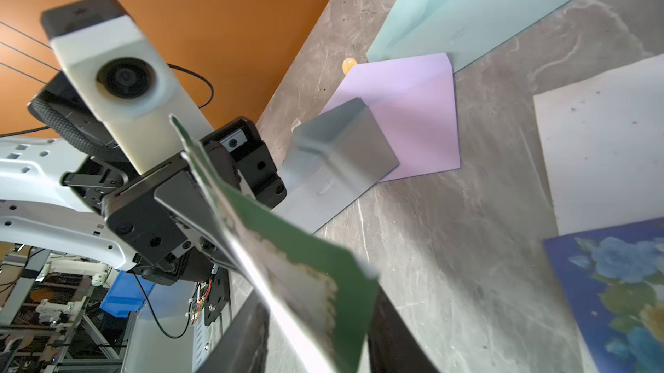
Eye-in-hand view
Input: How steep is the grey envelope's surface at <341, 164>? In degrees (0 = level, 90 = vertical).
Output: 1°
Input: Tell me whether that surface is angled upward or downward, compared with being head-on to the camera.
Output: up
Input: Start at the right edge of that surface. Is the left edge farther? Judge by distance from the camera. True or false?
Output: true
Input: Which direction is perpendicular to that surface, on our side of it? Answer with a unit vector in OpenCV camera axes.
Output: (-0.70, -0.36, -0.61)
